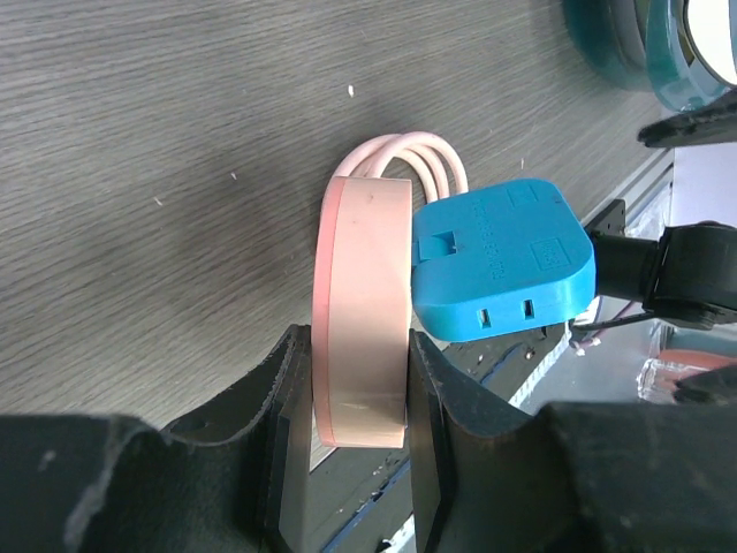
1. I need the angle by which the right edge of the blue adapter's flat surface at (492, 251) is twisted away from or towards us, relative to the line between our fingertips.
Towards us by 17°.
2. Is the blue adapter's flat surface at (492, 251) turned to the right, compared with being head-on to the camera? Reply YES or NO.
NO
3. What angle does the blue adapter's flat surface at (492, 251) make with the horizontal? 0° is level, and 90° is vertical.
84°.
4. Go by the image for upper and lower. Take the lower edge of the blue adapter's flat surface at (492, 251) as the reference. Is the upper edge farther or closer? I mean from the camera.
Farther.
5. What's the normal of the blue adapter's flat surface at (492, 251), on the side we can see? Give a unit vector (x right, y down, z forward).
[-0.29, -0.74, -0.60]
